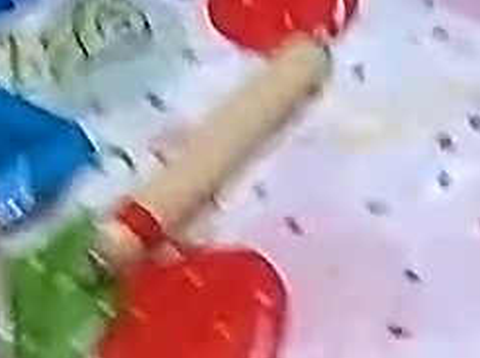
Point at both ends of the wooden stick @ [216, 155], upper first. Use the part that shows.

[327, 43] and [105, 268]

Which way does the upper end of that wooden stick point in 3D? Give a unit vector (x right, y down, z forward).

(0.55, -0.58, 0.60)

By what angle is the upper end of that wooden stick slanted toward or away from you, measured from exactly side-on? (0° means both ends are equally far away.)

37° away from me

